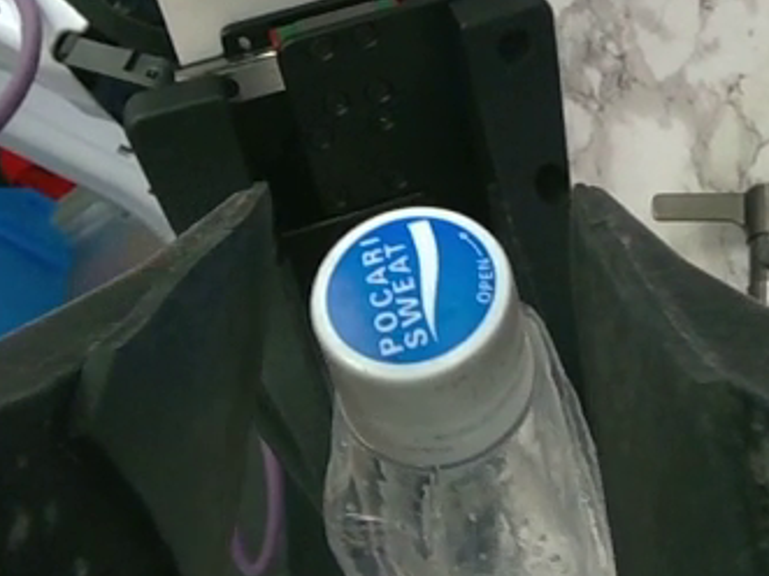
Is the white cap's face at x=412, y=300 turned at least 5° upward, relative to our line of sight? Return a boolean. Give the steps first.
Normal (right, down, forward): x=-0.25, y=-0.47, z=-0.84
Result: true
